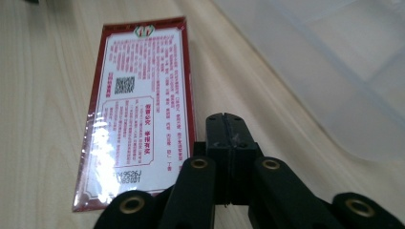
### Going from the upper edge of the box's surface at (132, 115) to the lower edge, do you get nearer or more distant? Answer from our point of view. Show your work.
Normal (right, down, forward): [-0.04, -0.42, -0.90]
Result: Nearer

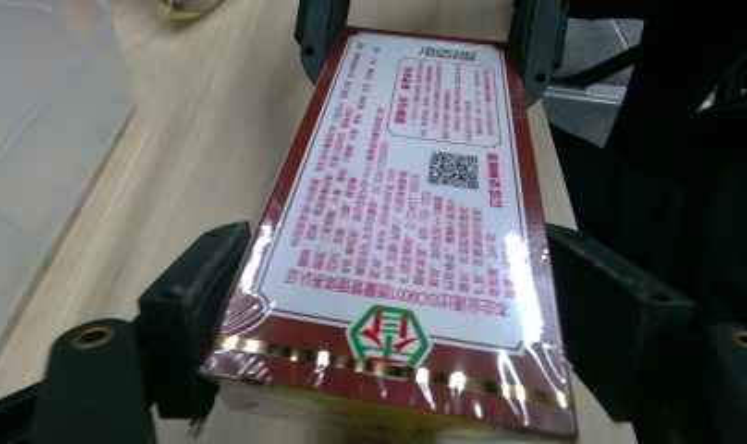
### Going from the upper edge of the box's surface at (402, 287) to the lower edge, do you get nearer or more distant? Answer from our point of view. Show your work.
Normal (right, down, forward): [0.05, -0.63, -0.78]
Result: Nearer

